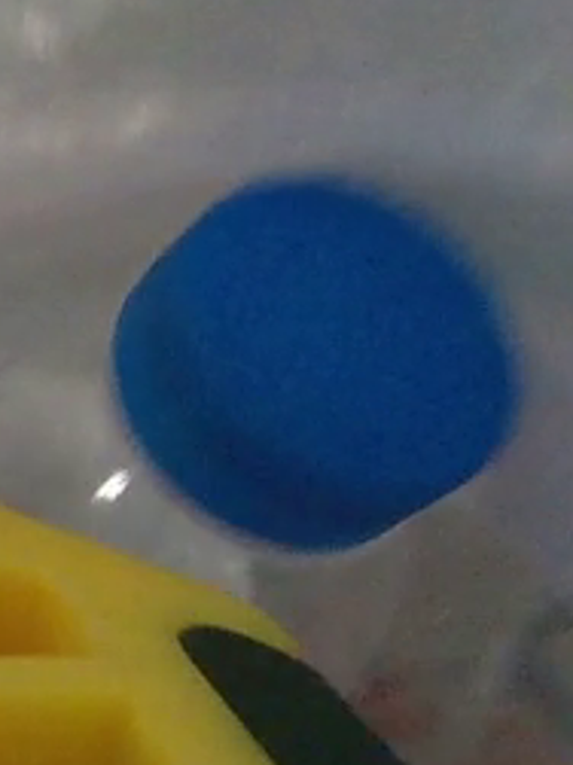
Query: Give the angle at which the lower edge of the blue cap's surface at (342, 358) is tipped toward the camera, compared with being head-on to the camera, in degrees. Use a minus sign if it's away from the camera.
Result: 3
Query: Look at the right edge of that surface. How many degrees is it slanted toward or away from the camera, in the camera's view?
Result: away by 8 degrees
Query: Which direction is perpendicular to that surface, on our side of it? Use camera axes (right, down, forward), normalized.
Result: (0.10, -0.04, -0.99)
